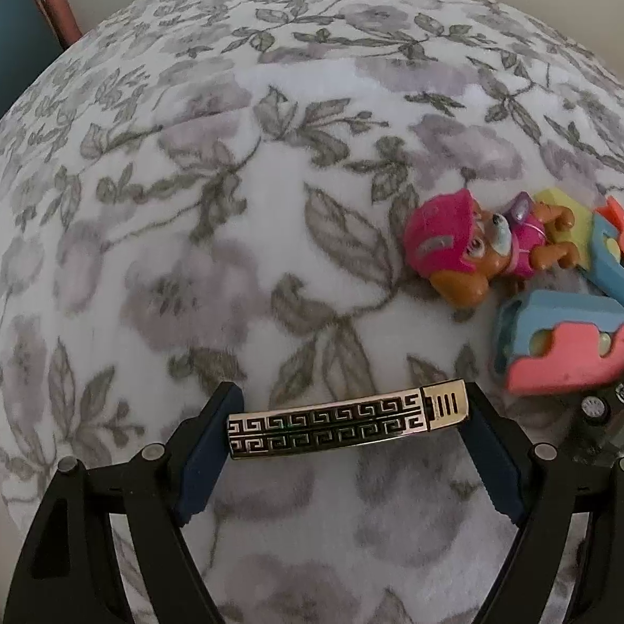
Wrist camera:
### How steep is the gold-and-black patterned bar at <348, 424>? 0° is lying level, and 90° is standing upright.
3°.

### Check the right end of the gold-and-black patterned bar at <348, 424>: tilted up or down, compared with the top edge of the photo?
Up.

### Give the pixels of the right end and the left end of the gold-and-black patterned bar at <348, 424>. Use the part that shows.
<469, 398> and <225, 438>

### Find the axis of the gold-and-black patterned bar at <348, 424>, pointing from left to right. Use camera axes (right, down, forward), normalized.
x=0.99, y=-0.14, z=-0.02

